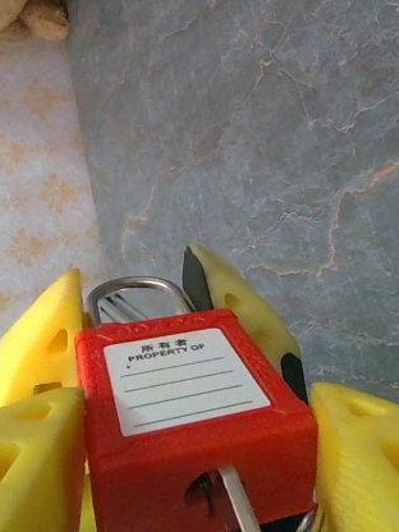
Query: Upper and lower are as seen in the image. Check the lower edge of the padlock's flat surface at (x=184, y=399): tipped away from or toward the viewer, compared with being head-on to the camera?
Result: Toward the viewer.
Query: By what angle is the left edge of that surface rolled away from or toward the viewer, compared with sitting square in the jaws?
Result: Away from the viewer by 1 degree.
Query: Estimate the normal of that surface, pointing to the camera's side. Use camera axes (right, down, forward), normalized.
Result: [-0.02, -0.88, -0.47]
